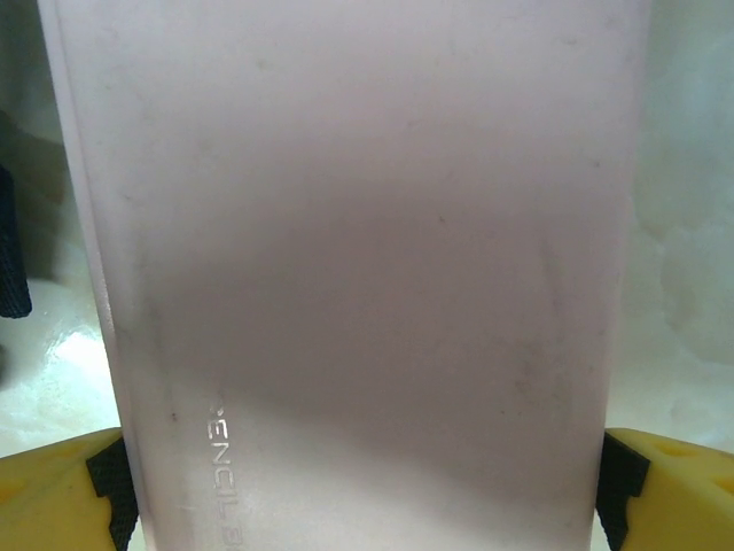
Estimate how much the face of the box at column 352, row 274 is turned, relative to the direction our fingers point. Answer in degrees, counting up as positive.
11

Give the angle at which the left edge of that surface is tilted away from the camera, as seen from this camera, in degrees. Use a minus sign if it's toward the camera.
-1

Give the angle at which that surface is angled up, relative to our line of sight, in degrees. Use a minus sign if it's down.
-14

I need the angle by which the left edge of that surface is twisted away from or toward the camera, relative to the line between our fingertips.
2° toward the camera

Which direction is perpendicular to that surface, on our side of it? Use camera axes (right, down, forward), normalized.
[0.04, 0.25, -0.97]

